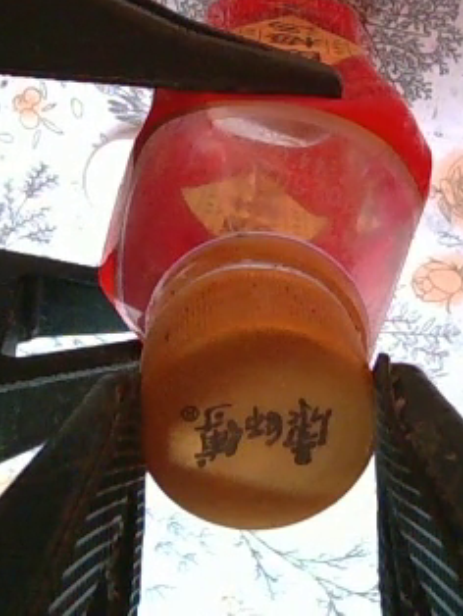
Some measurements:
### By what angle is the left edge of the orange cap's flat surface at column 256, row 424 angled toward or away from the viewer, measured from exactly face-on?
toward by 2°

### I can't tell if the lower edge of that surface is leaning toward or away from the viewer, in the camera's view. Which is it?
away

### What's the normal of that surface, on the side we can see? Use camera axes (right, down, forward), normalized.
[0.00, 0.38, -0.93]

